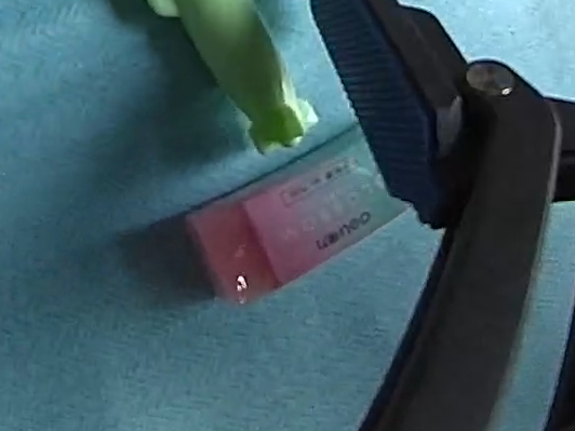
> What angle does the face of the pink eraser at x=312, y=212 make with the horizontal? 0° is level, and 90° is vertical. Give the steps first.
Normal (right, down, forward): (0.42, -0.09, -0.90)
Up: (0.38, 0.09, -0.92)
Result: 10°
